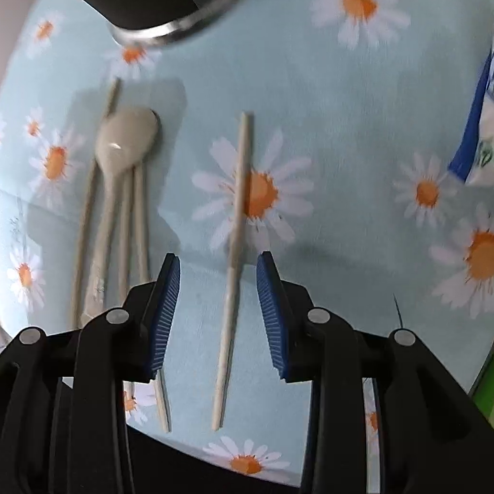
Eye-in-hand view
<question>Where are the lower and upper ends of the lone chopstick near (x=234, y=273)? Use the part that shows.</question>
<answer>(x=215, y=430) and (x=247, y=112)</answer>
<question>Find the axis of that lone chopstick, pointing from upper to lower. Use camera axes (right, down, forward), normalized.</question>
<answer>(-0.09, 0.99, 0.11)</answer>
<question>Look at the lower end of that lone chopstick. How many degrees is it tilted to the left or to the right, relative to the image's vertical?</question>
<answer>To the left by 6 deg.</answer>
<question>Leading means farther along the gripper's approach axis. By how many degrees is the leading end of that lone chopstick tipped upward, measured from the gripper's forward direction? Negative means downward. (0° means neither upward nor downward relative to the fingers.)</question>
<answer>71</answer>
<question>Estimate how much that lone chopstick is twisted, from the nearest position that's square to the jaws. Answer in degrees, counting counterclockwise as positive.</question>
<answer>-5</answer>
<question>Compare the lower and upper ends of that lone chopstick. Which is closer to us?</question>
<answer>The upper end.</answer>
